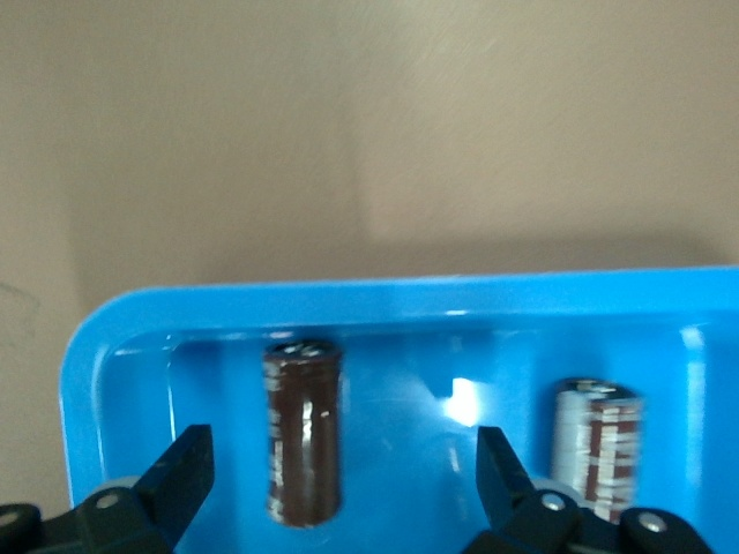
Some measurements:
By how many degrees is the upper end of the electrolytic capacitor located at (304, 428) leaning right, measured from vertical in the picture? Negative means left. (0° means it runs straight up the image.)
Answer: -2
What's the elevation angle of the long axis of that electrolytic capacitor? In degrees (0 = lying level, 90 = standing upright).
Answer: 1°
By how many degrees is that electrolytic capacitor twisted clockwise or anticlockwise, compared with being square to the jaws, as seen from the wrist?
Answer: 0°
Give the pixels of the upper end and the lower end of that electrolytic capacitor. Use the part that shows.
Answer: (300, 340) and (308, 527)
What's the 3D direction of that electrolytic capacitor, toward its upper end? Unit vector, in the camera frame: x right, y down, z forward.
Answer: (-0.03, -1.00, -0.07)
